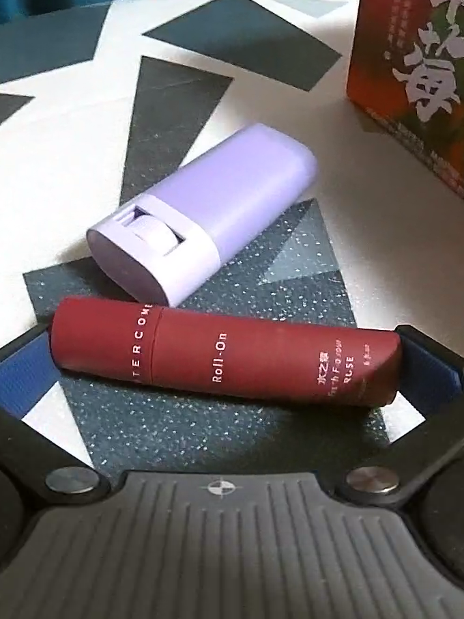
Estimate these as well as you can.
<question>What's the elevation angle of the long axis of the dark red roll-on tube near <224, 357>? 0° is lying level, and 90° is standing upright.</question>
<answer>1 degree.</answer>
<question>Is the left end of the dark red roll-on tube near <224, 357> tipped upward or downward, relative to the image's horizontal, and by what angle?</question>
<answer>7 degrees upward.</answer>
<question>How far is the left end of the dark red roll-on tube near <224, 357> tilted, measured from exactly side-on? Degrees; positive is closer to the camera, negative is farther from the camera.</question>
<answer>-4</answer>
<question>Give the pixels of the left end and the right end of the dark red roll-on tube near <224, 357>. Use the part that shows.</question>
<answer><51, 328> and <399, 373></answer>
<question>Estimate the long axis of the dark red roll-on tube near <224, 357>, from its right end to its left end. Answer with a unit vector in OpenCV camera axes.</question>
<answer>[-0.99, -0.12, 0.06]</answer>
